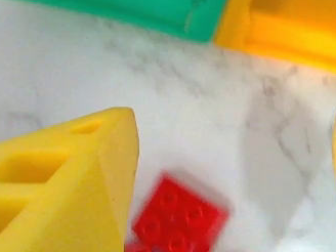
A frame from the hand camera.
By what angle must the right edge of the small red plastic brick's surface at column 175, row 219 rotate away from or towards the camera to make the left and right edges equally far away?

Turn it towards the camera by 8 degrees.

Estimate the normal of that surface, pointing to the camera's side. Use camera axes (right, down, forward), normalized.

x=0.12, y=0.05, z=-0.99

